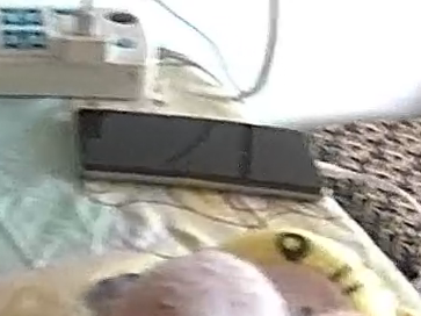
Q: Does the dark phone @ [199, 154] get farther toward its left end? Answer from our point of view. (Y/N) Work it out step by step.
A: Ends: left [74, 139]; right [323, 173]
Axis, right to left (right, down, forward): [-0.98, -0.10, -0.18]
Result: N
